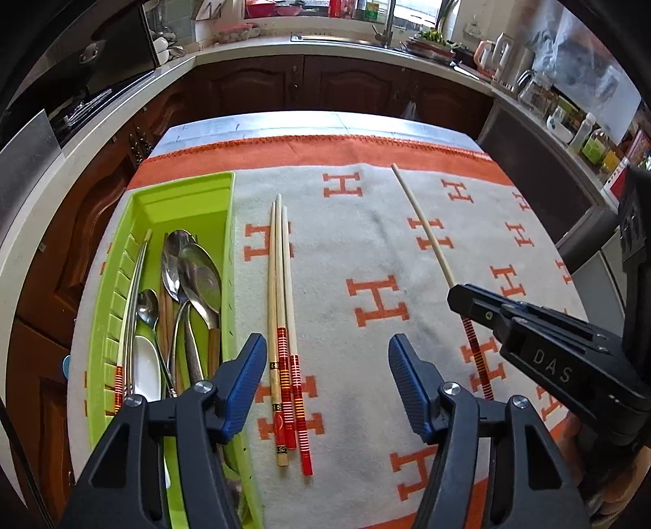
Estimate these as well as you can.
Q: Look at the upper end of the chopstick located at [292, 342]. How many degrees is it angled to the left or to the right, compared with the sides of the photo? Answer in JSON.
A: {"direction": "left", "degrees": 5}
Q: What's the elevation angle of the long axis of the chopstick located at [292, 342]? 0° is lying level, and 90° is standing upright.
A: 1°
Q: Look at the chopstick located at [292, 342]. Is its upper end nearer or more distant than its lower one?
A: more distant
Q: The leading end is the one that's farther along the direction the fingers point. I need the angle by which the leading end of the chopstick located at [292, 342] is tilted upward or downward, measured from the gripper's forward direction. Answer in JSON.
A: {"direction": "up", "degrees": 44}
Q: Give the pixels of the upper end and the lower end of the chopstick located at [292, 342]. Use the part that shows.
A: [284, 206] and [308, 475]
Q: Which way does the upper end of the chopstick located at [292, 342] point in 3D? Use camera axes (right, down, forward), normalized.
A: (-0.13, -0.83, 0.55)
